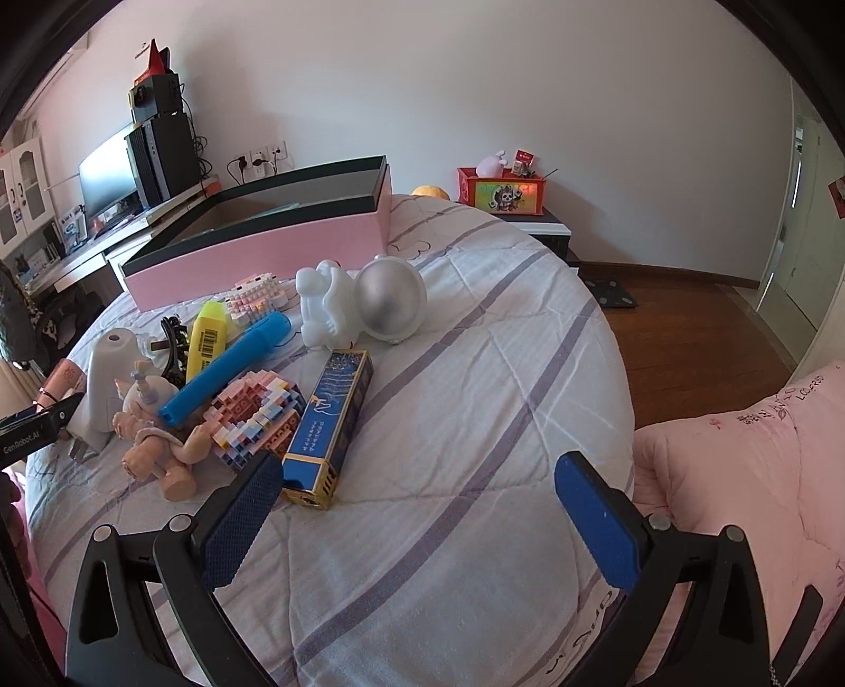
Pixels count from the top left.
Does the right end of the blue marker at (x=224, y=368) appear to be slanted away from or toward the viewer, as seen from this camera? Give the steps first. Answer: Ends: right (x=288, y=318); left (x=164, y=422)
Axis, left to right (right, down, forward): x=0.25, y=-0.46, z=0.85
Result: away
